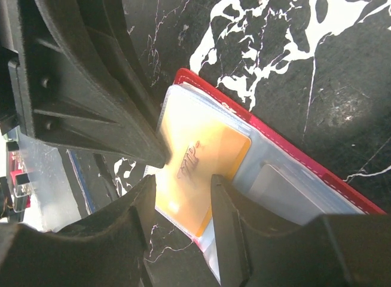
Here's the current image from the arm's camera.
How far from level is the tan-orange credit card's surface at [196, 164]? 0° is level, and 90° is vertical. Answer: 11 degrees
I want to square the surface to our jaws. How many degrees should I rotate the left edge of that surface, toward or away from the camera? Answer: Turn it toward the camera by 38 degrees
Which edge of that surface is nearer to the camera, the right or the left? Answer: Right
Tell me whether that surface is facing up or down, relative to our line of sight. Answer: Down
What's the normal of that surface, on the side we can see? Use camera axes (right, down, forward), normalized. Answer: (-0.58, 0.25, -0.77)
